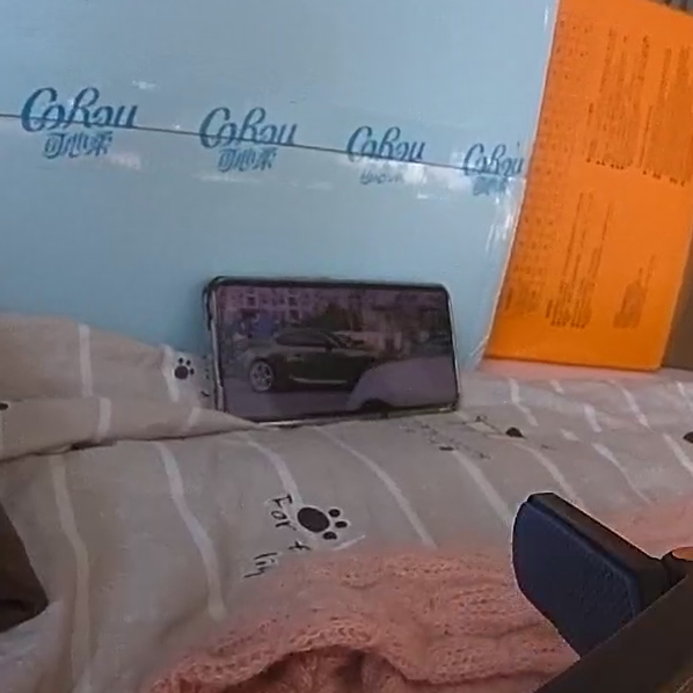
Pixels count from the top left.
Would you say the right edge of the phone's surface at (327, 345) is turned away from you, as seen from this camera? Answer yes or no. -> Yes.
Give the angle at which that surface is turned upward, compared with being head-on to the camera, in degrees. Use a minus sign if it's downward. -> 11
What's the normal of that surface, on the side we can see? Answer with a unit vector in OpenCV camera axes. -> x=0.59, y=-0.15, z=-0.79
